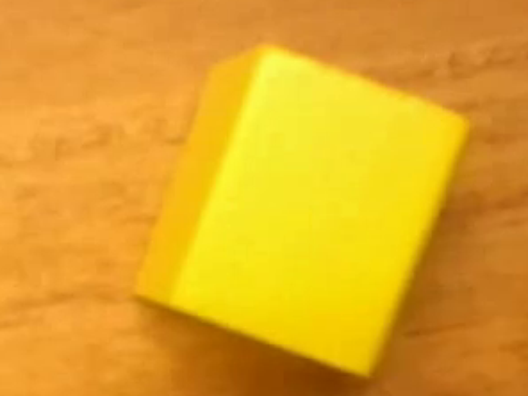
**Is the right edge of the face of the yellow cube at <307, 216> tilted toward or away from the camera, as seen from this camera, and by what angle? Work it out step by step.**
Normal (right, down, forward): x=0.10, y=-0.06, z=-0.99
Result: Away by 7 degrees

